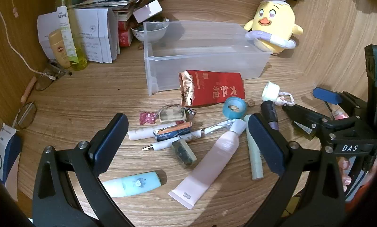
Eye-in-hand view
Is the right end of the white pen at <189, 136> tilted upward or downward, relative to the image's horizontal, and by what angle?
upward by 17 degrees
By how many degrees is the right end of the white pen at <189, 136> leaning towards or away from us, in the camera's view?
away from us by 16 degrees
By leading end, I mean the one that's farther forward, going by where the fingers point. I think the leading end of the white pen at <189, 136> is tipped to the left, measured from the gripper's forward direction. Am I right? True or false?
false
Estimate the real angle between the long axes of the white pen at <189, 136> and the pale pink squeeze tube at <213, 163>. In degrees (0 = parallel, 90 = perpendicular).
31 degrees
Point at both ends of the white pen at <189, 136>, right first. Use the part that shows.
<235, 120> and <141, 149>
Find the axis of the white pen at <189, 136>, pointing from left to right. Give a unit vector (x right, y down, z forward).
[0.93, -0.25, 0.28]
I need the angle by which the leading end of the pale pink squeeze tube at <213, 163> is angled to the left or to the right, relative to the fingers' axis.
to the right by 41 degrees
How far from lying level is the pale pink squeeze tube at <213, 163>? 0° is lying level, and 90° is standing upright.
4 degrees
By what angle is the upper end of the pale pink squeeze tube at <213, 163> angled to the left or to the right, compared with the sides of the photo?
to the right by 36 degrees
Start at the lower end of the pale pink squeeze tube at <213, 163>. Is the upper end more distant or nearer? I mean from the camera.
more distant
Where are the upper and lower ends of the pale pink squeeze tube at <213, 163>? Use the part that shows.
<241, 119> and <180, 203>
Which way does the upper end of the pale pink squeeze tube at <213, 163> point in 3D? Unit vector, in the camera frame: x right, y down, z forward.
[0.61, -0.65, 0.45]
